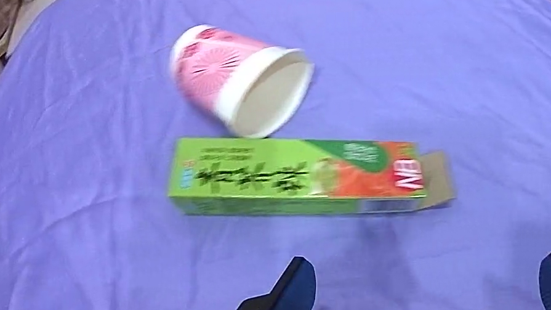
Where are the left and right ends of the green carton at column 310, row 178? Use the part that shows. column 167, row 175 and column 454, row 179
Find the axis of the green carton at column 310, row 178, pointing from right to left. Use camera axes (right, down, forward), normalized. [-0.99, -0.02, 0.14]
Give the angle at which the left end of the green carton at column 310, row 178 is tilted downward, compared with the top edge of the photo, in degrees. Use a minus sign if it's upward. -1
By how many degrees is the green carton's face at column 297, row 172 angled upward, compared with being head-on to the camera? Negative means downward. 30
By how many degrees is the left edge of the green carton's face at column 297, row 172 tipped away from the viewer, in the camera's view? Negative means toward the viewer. 5
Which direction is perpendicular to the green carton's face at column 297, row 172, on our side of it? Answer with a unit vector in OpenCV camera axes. [-0.11, -0.53, -0.84]
